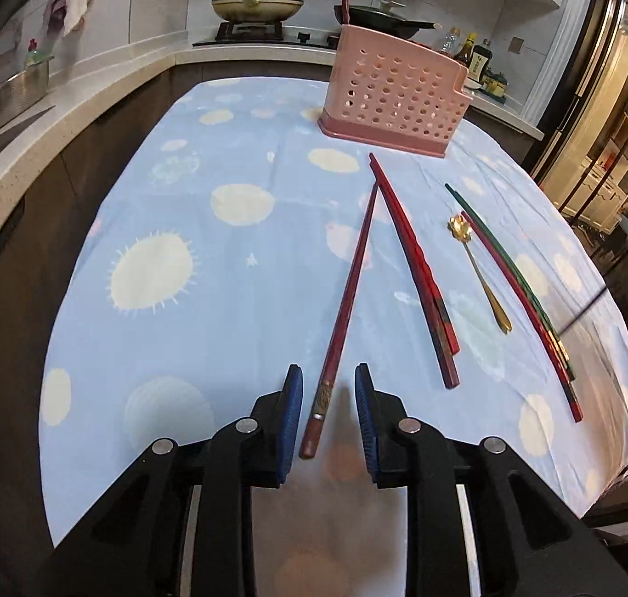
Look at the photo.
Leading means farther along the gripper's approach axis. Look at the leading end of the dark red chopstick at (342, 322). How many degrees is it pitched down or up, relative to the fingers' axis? Up by 38°.
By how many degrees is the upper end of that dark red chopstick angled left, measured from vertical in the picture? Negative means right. -14
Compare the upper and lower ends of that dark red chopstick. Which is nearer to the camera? The lower end.
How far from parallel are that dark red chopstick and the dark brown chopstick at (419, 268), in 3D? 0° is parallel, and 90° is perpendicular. 21°.
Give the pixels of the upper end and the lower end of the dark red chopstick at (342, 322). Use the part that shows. (375, 183) and (305, 459)
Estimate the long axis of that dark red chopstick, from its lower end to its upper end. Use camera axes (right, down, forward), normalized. x=0.27, y=-0.78, z=0.57
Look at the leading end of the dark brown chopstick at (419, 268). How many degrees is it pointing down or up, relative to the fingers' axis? Up by 42°.
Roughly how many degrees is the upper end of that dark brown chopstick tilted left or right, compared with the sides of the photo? Left by 21°.
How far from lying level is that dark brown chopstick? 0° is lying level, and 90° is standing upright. 0°.
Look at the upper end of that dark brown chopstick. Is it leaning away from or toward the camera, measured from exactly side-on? Away from the camera.
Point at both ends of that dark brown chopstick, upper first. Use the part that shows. (369, 154) and (457, 386)
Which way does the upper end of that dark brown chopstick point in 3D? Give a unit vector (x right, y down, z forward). x=-0.09, y=-0.83, z=0.54
